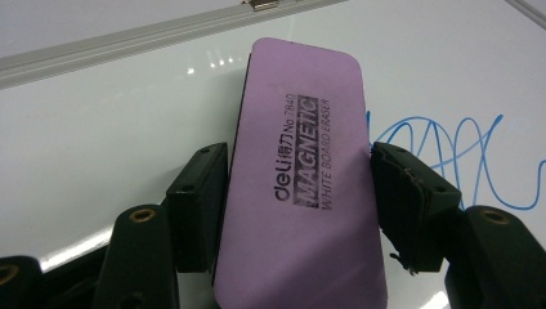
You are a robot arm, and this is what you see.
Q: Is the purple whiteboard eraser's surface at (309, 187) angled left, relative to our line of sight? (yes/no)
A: no
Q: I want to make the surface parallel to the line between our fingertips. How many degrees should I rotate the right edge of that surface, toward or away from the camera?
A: turn it toward the camera by 8 degrees
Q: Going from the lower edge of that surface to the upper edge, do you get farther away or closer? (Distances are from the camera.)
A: farther away
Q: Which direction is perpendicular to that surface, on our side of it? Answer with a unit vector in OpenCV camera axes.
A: (0.14, -0.46, -0.88)
